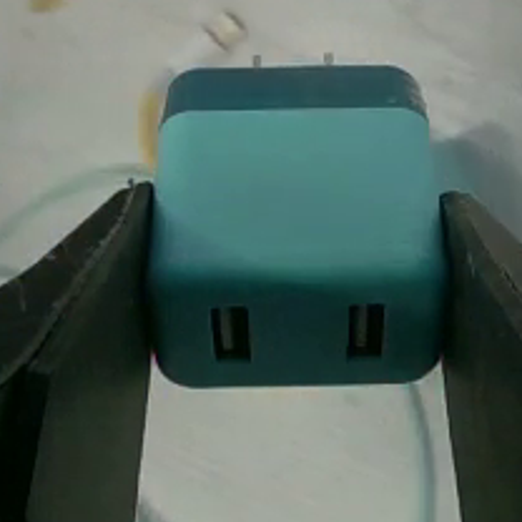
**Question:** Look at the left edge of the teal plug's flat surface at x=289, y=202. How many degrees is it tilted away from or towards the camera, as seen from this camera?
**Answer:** 0 deg.

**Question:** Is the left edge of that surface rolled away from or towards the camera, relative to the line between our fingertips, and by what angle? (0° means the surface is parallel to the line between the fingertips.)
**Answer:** 0 deg.

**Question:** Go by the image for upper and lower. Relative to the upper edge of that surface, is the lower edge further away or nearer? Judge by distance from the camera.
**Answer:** Nearer.

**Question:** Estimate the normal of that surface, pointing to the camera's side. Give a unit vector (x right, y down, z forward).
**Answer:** x=-0.03, y=-0.61, z=-0.79

